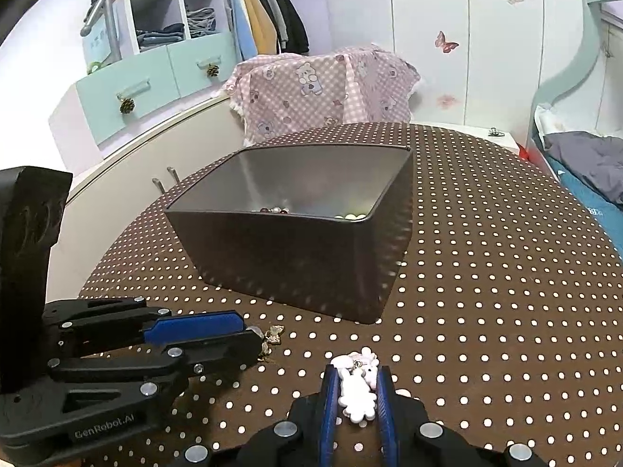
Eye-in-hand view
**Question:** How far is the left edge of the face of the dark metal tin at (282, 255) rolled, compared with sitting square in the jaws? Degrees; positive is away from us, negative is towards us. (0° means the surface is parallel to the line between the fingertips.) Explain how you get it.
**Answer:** Normal (right, down, forward): [-0.43, 0.59, -0.68]
Line between the fingertips: [0.99, -0.01, -0.14]
Result: 20

